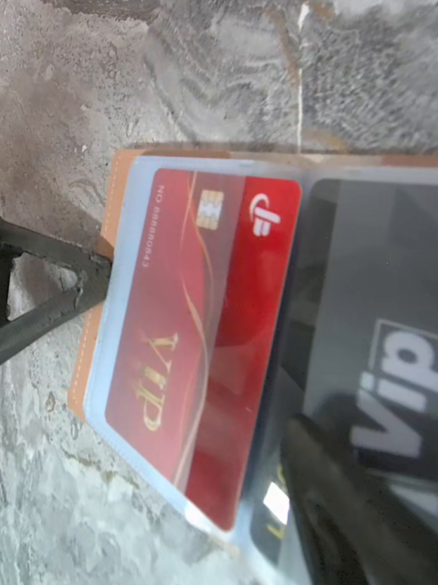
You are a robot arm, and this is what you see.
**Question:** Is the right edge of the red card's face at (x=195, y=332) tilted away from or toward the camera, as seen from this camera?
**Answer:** Toward

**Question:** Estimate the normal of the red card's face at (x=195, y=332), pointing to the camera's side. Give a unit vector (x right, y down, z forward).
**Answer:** [-0.62, -0.06, -0.78]

